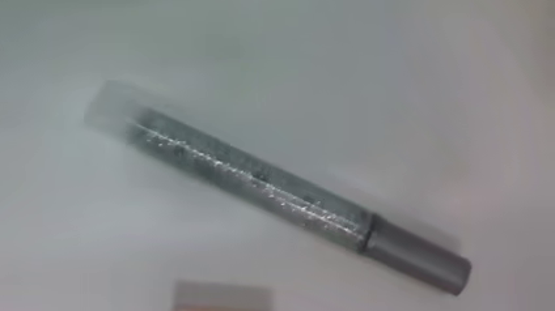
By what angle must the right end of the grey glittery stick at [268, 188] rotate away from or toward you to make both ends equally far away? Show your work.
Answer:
Ends: right [467, 281]; left [92, 106]
Axis, left to right (right, down, forward): (0.91, 0.40, 0.03)
Result: turn it toward me by 2 degrees
